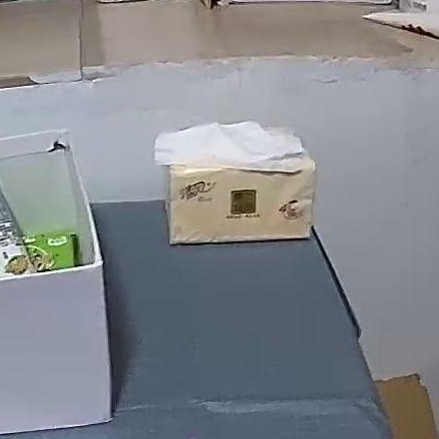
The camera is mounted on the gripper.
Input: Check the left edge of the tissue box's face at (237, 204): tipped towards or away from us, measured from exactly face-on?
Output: towards
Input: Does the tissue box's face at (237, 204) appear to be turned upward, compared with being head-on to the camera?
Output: no
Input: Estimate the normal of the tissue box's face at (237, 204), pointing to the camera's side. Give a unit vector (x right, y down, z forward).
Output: [0.13, 0.51, -0.85]
